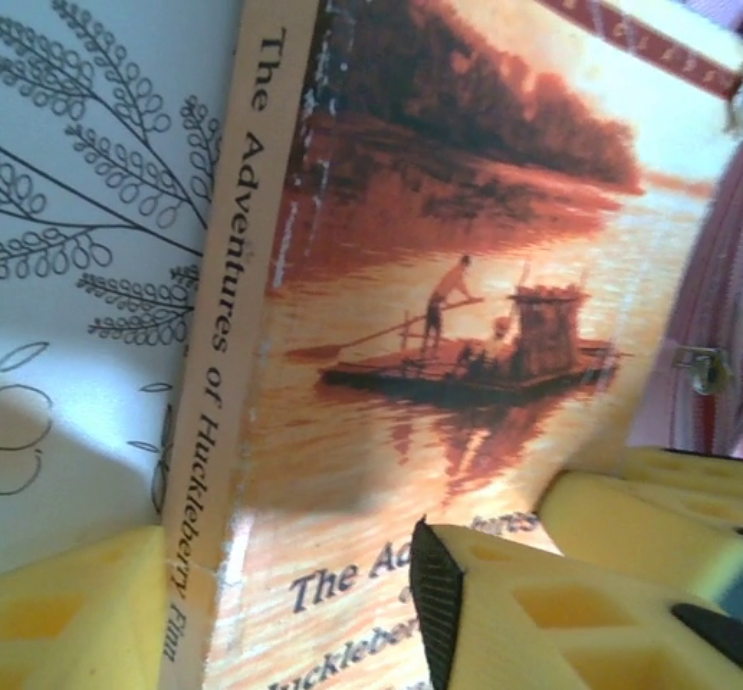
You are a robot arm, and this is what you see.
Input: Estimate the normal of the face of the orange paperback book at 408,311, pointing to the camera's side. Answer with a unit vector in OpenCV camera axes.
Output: x=0.63, y=0.38, z=-0.68
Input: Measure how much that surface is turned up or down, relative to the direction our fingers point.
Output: down by 1°
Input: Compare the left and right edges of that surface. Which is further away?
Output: right
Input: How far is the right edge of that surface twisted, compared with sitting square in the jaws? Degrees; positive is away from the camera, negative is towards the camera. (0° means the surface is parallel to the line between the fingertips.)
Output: 32
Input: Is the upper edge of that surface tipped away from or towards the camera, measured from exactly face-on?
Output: towards
